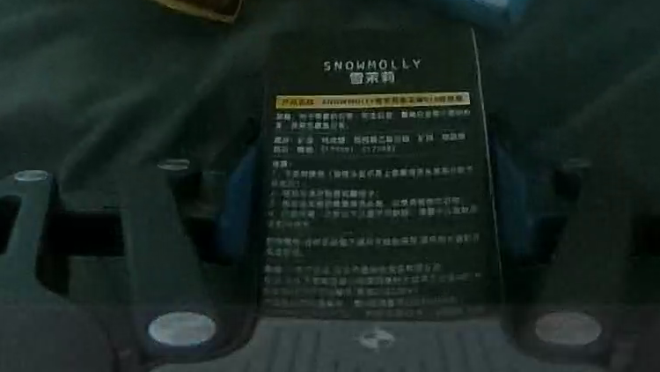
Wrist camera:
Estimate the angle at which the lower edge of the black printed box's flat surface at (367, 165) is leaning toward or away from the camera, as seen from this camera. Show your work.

Normal (right, down, forward): [-0.21, -0.26, -0.94]
Result: toward by 17°

